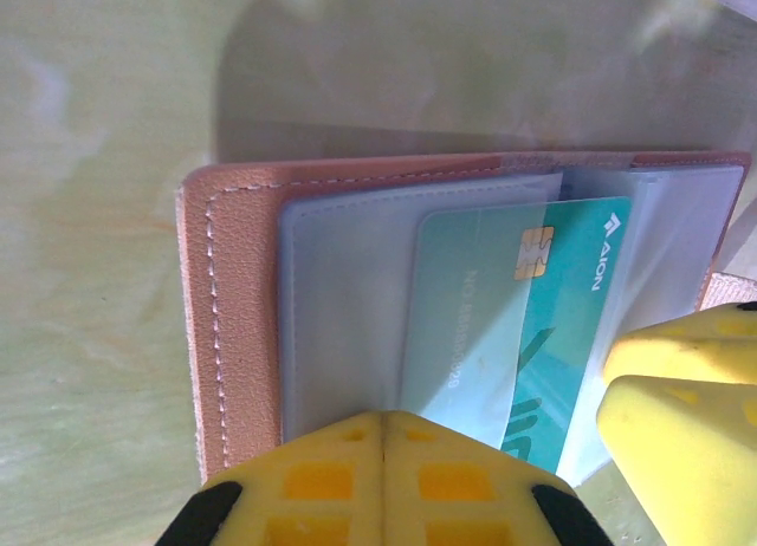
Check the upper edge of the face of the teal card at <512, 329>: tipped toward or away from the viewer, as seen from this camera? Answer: toward the viewer
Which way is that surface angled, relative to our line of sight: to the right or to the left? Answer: to the right
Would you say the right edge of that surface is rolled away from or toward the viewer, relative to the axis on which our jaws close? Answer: away from the viewer
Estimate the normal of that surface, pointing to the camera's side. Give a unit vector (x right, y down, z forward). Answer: x=0.46, y=0.36, z=-0.81
